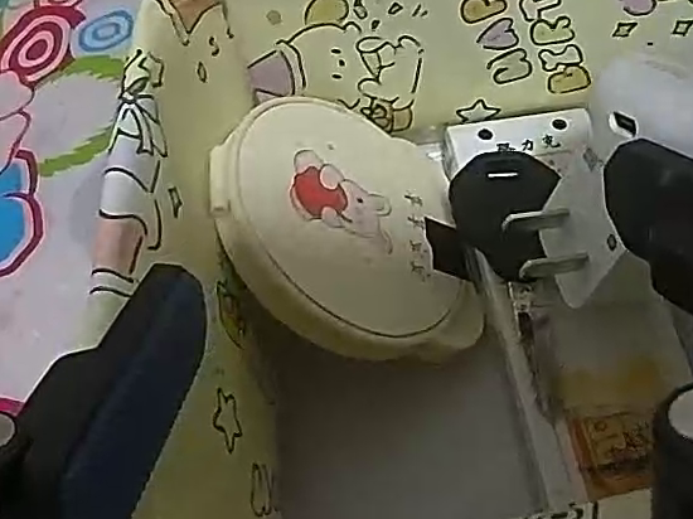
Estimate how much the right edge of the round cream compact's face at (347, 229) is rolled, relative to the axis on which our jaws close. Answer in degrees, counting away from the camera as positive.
39
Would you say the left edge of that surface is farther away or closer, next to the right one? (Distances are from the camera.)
closer
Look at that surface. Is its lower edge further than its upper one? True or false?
false
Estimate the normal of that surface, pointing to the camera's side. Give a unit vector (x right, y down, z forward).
x=0.56, y=-0.46, z=-0.68
